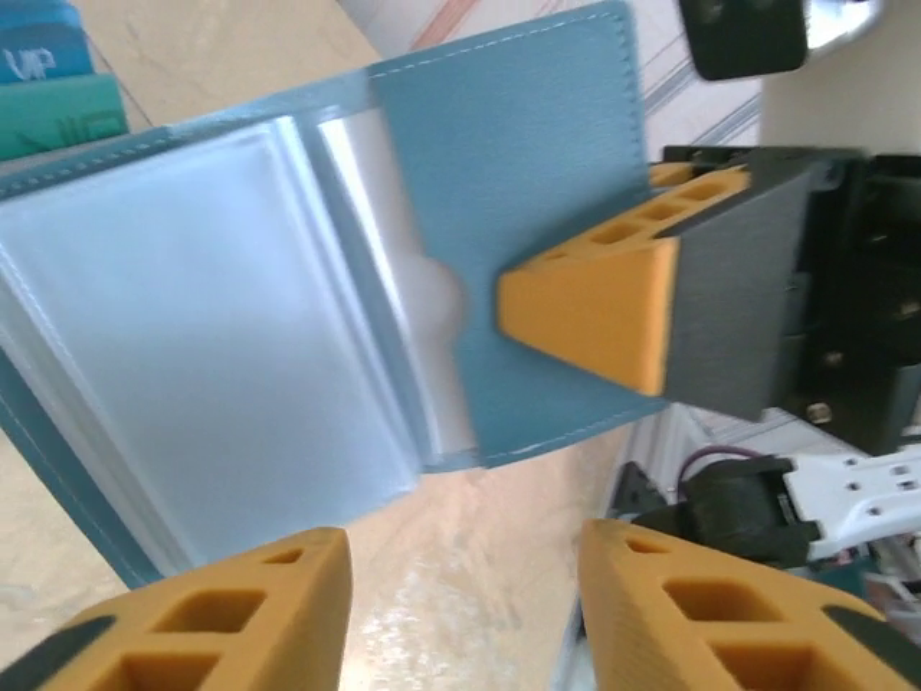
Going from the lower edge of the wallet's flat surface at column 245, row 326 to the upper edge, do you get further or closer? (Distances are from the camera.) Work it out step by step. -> Normal (right, down, forward): [0.43, 0.25, -0.86]
Result: closer
